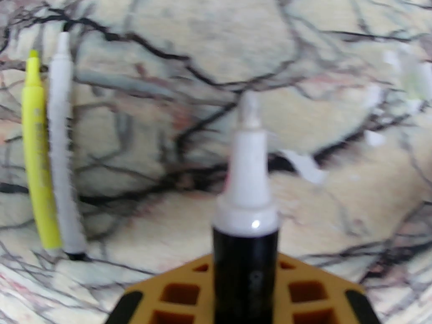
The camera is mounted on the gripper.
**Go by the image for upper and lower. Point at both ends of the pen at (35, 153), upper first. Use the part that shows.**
(35, 50) and (55, 254)

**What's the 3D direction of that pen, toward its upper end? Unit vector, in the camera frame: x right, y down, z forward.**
[-0.17, -0.98, 0.00]

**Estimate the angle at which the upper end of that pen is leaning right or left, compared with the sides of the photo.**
left by 6°

